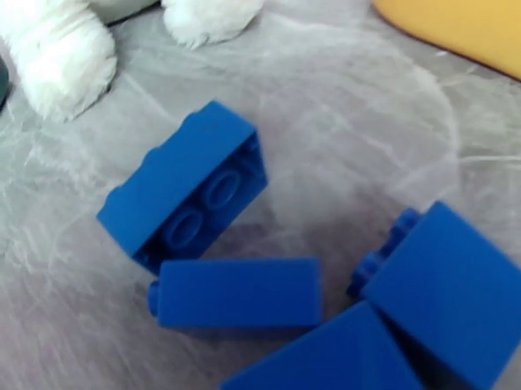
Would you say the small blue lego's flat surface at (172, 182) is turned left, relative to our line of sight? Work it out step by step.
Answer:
Normal (right, down, forward): x=-0.13, y=-0.46, z=-0.88
Result: Yes
